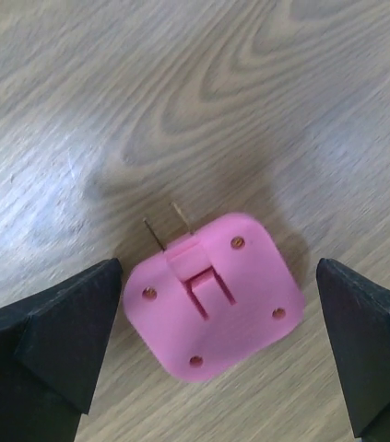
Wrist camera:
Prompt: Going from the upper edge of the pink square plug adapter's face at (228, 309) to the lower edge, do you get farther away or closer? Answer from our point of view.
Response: Farther away.

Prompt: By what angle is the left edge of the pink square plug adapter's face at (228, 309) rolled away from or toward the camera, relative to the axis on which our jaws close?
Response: Toward the camera by 7 degrees.

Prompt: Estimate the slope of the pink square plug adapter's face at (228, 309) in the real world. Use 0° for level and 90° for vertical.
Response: 2 degrees.

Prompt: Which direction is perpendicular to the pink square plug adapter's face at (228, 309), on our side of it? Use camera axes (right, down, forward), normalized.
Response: x=0.02, y=0.18, z=-0.98

